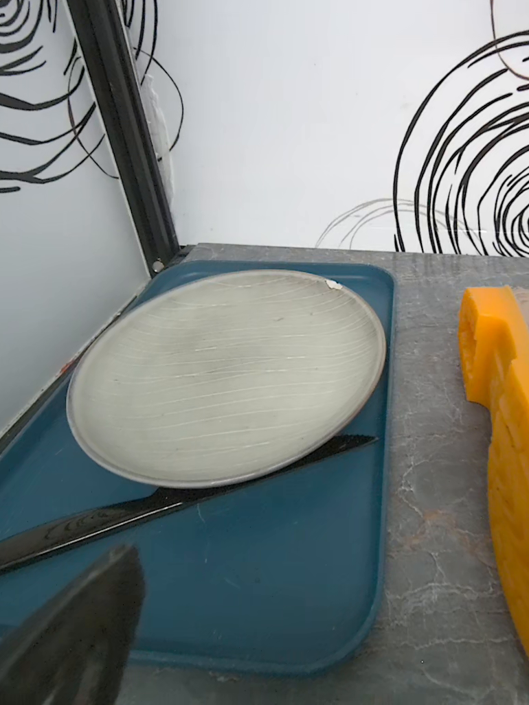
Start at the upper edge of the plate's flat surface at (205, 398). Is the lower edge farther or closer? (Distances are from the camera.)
Closer.
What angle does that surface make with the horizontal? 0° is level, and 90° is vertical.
4°.
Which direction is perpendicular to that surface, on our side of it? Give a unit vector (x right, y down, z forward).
[-0.07, -0.77, -0.63]
